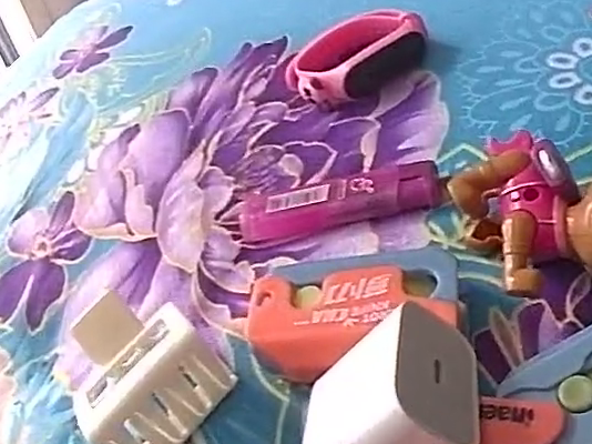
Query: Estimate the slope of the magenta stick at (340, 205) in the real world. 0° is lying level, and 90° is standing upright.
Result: 1 deg
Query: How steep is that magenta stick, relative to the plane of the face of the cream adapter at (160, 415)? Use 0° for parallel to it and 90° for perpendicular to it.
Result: 44 deg
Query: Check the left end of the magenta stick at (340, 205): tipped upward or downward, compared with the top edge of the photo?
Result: downward
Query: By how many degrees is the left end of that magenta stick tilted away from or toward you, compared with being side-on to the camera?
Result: away from me by 18 deg
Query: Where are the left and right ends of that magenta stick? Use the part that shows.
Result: (238, 231) and (443, 180)
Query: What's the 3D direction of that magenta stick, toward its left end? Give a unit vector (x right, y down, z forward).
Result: [-0.91, 0.22, 0.37]
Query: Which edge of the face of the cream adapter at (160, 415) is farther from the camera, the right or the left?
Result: the right edge
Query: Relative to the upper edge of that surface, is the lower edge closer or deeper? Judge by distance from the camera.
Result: deeper
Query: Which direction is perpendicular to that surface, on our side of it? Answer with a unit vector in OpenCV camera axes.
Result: [0.56, 0.39, -0.73]
